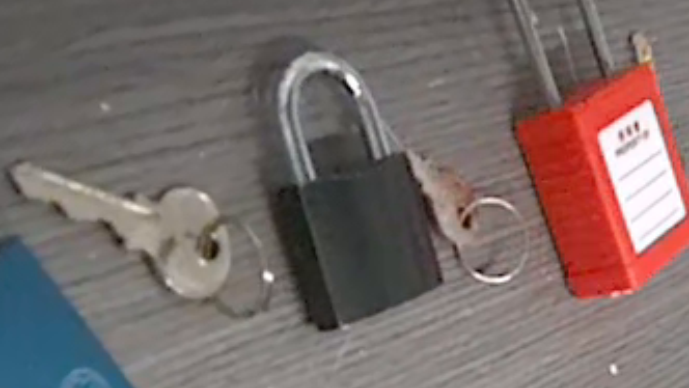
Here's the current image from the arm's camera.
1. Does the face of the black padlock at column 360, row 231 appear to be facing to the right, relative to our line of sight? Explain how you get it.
Normal (right, down, forward): [0.64, -0.20, -0.74]
Result: Yes
